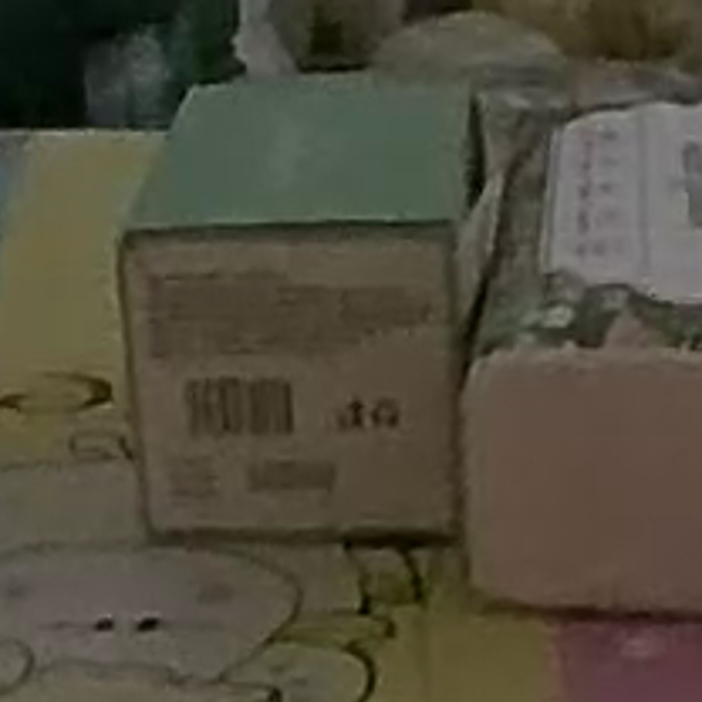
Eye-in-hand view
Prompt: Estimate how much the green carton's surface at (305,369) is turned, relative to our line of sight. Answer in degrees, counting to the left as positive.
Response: 6

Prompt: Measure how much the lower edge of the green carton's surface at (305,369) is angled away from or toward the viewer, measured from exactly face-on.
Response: 22° away from the viewer

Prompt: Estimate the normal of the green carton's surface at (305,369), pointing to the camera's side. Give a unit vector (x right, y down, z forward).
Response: [-0.08, 0.36, -0.93]

